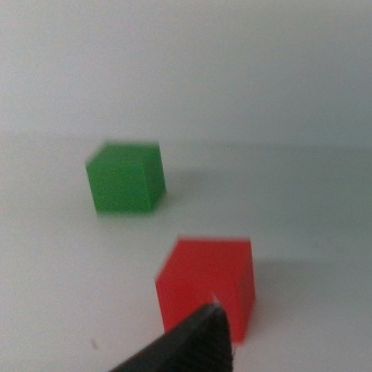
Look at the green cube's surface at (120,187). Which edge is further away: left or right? The left edge.
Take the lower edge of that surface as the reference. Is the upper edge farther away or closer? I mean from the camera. Closer.
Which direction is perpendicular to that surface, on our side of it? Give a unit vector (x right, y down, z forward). [-0.21, 0.55, -0.81]
